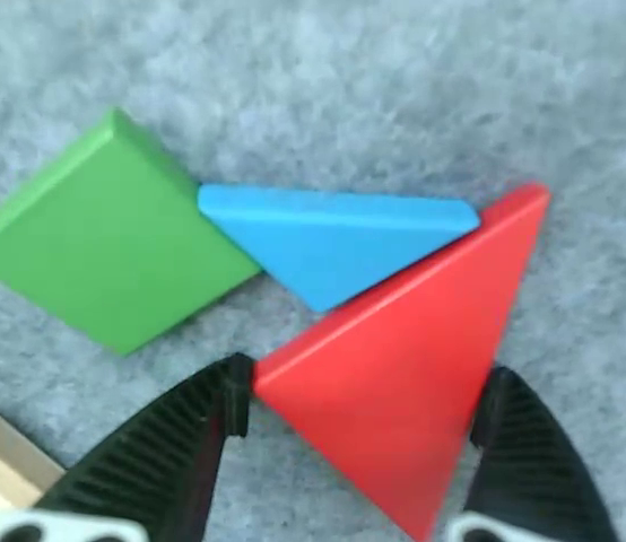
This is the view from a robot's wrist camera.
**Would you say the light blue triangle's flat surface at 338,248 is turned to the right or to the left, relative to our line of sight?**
Right

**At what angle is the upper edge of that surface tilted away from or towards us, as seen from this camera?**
36 deg towards

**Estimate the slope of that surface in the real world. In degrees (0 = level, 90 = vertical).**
9 deg

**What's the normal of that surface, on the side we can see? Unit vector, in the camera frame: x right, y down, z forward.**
[0.13, 0.61, -0.78]

